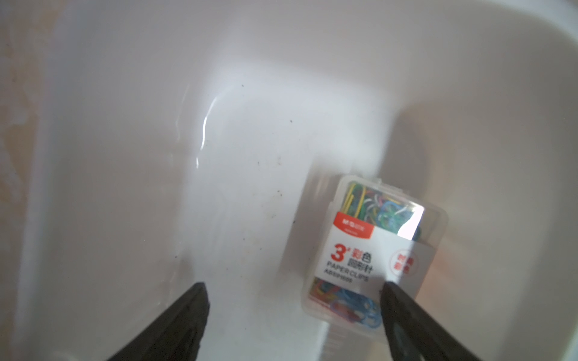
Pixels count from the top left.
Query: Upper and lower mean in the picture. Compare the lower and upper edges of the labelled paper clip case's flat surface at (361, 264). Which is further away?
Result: Lower.
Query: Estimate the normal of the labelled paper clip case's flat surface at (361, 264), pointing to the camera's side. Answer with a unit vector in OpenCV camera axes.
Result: (-0.10, 0.15, -0.98)
